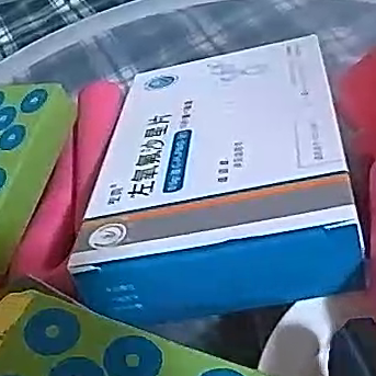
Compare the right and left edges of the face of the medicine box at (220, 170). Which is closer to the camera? The right edge.
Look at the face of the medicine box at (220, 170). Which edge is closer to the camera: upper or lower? The lower edge.
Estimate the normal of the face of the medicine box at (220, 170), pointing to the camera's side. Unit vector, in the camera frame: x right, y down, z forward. [-0.29, -0.80, -0.52]
